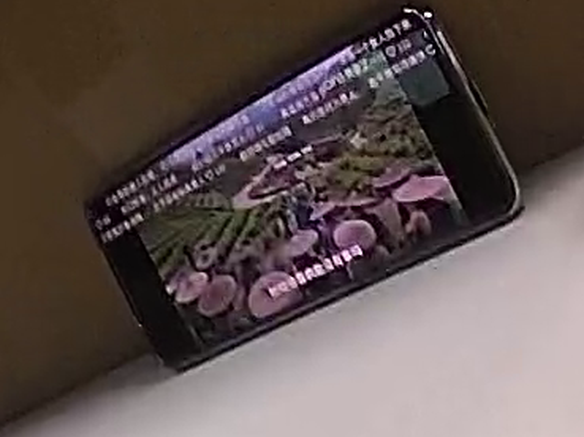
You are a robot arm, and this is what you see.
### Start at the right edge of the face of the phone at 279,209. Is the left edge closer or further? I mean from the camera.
further

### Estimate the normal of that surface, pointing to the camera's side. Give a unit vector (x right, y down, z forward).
x=-0.50, y=0.12, z=-0.86

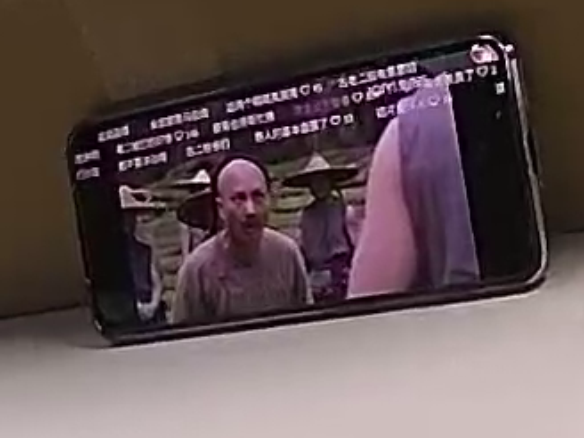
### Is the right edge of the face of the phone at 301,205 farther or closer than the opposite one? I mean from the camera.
closer

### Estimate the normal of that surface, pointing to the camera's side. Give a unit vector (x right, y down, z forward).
x=-0.49, y=0.00, z=-0.87

